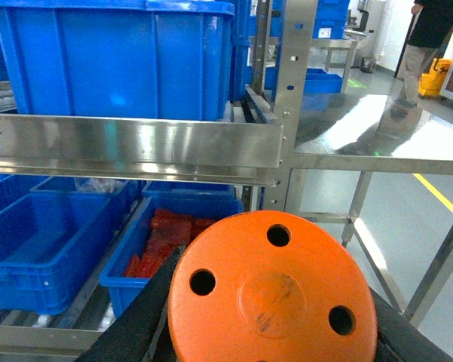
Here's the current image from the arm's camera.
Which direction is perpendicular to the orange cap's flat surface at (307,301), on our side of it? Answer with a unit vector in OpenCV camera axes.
x=0.04, y=-0.36, z=-0.93
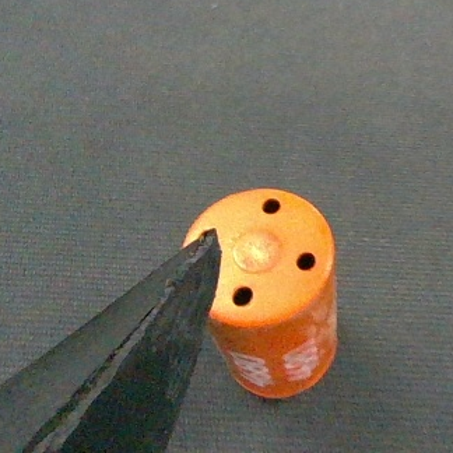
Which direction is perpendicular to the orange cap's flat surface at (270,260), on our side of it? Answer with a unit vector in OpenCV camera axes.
x=-0.18, y=-0.49, z=-0.85
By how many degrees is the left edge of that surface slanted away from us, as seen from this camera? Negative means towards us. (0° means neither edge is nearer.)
8
